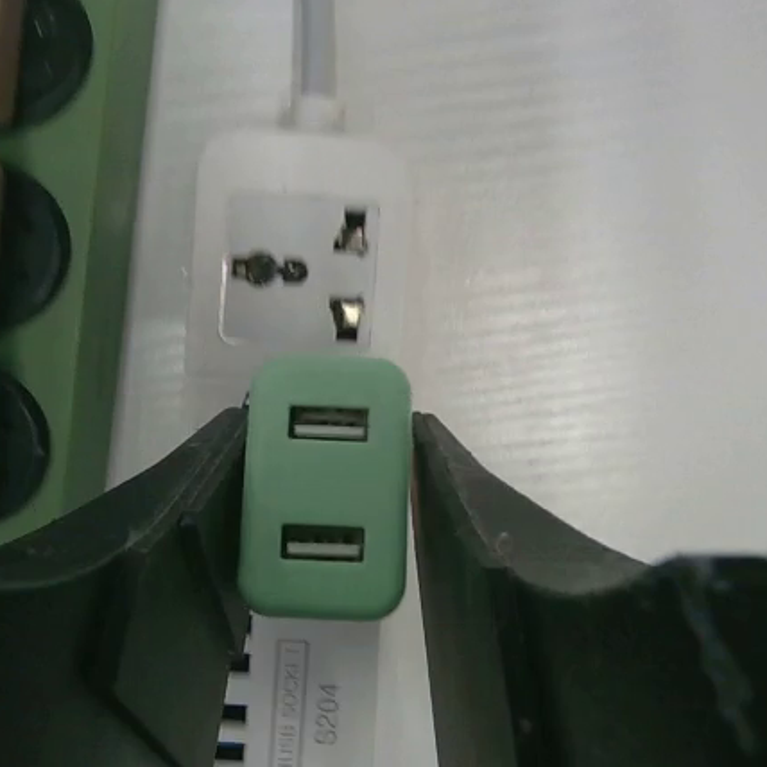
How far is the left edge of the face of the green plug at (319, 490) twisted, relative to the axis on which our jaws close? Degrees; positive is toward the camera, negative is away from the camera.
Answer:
2
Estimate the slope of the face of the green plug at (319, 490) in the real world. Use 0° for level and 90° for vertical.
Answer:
16°
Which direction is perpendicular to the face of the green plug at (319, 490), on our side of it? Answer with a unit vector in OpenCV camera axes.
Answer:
[0.06, -0.15, -0.99]
